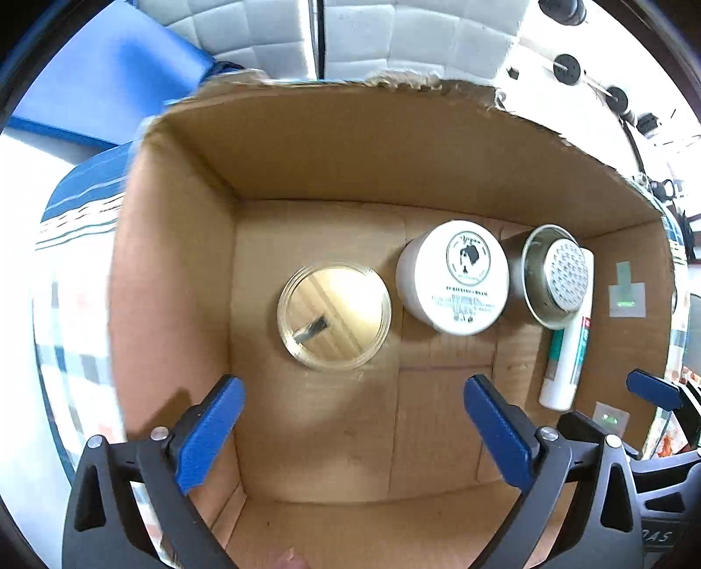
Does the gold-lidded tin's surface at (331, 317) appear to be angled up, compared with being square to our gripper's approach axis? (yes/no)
Yes.
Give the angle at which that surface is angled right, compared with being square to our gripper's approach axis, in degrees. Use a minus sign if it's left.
4
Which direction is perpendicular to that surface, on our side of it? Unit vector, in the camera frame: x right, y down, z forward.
[0.07, 0.03, -1.00]
